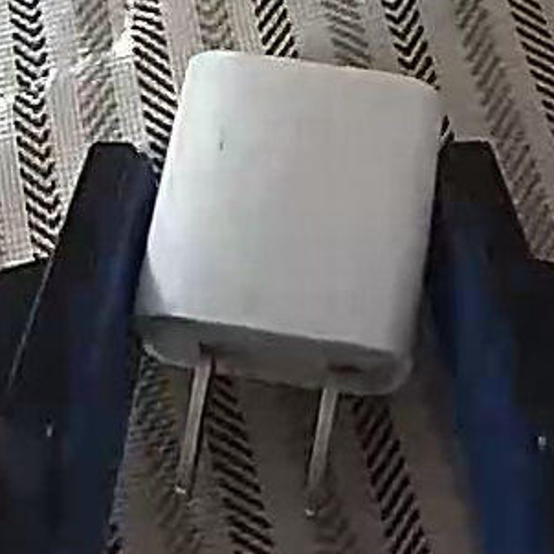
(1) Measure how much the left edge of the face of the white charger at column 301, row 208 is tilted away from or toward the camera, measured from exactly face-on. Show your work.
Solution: Normal (right, down, forward): x=0.04, y=-0.28, z=-0.96
Result: toward the camera by 4 deg
